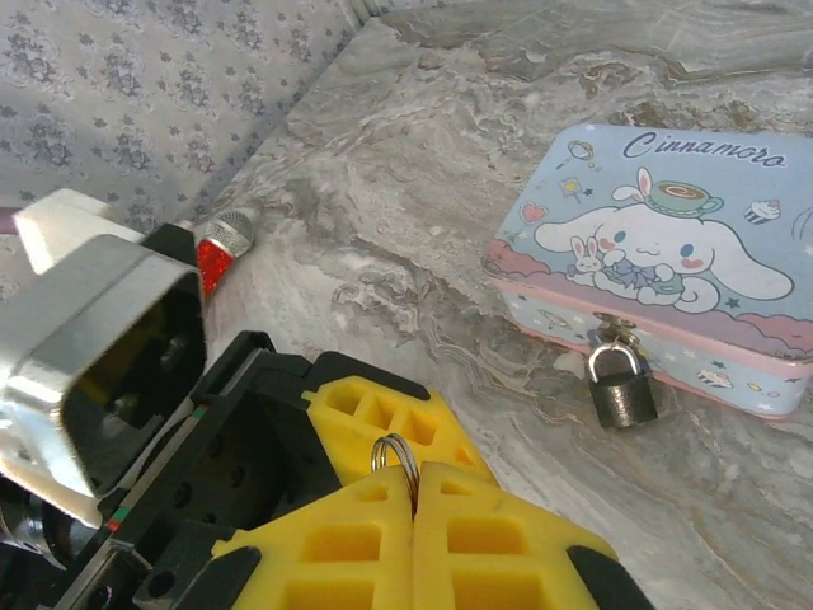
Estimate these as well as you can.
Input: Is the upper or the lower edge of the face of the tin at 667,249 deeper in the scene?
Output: upper
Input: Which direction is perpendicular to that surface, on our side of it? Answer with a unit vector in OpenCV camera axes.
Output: (-0.44, -0.50, -0.75)
